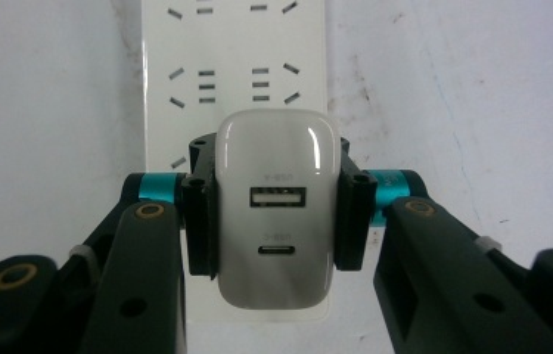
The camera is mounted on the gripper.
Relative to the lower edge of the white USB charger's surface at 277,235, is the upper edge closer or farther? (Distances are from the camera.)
Closer.
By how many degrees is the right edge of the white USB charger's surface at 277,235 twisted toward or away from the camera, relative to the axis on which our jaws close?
Toward the camera by 4°.
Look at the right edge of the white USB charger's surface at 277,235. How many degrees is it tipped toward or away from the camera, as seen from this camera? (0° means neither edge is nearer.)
Away from the camera by 3°.
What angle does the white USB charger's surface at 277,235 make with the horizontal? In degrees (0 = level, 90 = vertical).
6°.
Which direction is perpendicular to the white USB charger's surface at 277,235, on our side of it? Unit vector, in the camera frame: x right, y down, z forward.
x=0.05, y=0.13, z=-0.99
